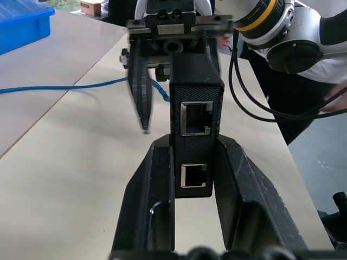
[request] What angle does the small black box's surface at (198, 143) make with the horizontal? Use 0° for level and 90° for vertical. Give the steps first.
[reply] Normal (right, down, forward): x=0.06, y=0.35, z=-0.93
Up: x=0.21, y=-0.75, z=-0.63
Result: 71 degrees
